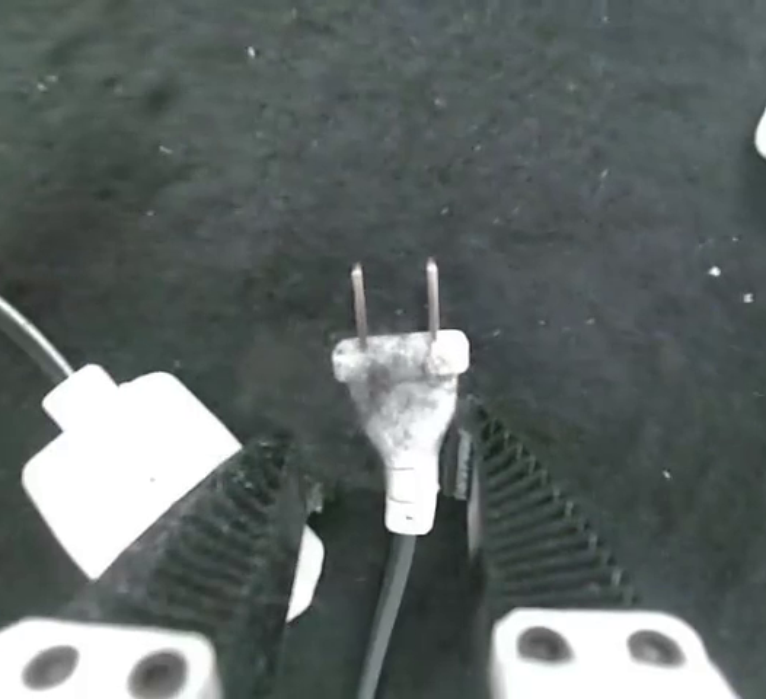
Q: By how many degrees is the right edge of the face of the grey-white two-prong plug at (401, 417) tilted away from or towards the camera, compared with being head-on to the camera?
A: towards by 4 degrees
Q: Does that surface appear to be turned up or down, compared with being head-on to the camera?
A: down
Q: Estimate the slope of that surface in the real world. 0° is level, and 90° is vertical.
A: 11 degrees
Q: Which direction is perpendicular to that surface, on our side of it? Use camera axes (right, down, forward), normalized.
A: x=-0.10, y=0.08, z=-0.99
